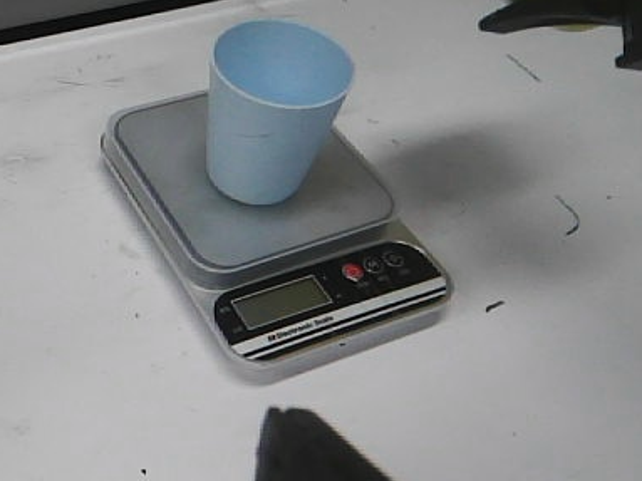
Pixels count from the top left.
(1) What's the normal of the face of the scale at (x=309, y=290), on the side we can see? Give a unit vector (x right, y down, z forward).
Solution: [0.31, -0.59, -0.74]
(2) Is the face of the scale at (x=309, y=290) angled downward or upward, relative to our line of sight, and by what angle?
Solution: Up by 35°.
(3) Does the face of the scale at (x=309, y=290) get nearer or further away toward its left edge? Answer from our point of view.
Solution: Nearer.
